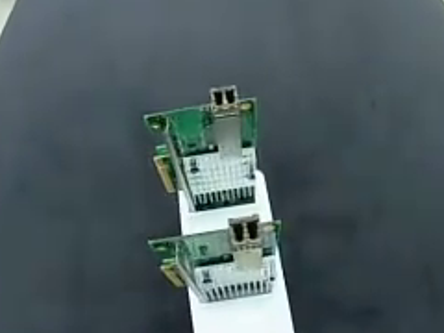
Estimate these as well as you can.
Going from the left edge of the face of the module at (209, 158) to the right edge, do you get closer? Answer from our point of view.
no

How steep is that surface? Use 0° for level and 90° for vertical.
88°

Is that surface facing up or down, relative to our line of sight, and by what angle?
down by 56°

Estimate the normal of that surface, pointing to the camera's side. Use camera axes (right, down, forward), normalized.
[0.12, 0.83, -0.54]

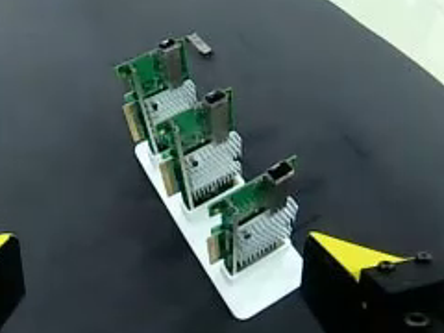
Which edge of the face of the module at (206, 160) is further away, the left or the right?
right

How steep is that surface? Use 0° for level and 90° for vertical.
88°

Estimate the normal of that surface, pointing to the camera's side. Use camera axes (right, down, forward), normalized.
[0.48, 0.73, -0.49]

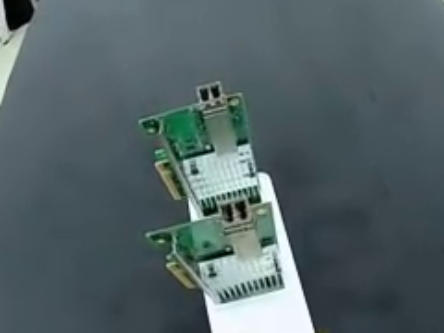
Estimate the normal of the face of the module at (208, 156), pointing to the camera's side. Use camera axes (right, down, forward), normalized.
[0.16, 0.80, -0.58]

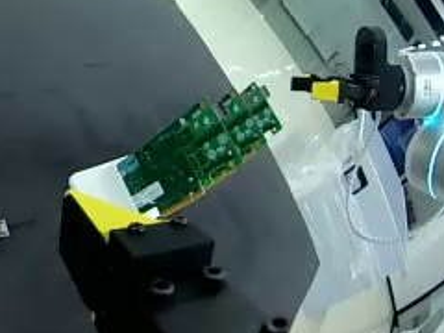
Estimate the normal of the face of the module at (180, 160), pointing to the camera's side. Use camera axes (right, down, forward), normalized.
[-0.35, 0.24, -0.91]

